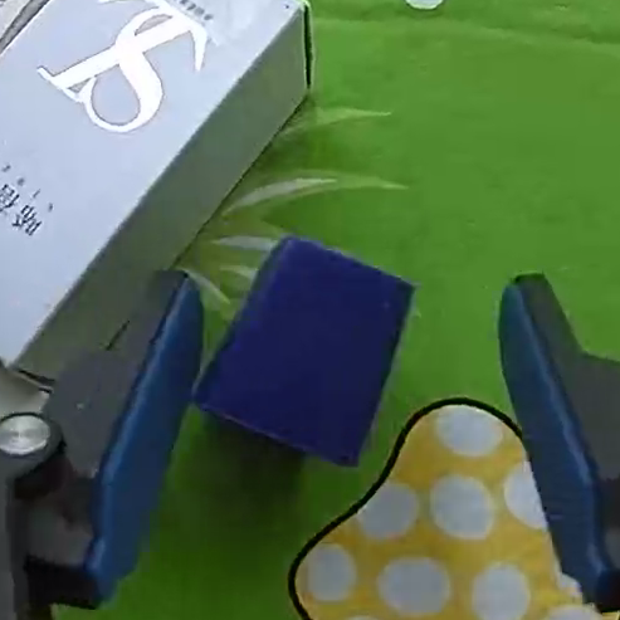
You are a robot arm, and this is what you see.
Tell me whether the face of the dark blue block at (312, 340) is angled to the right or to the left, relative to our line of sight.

right

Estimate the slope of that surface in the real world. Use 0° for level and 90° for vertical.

18 degrees

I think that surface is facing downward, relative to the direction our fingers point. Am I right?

no

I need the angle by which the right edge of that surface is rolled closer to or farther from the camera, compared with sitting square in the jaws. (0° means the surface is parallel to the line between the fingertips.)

17 degrees farther

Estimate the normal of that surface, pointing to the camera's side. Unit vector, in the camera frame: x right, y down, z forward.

[0.25, -0.05, -0.97]

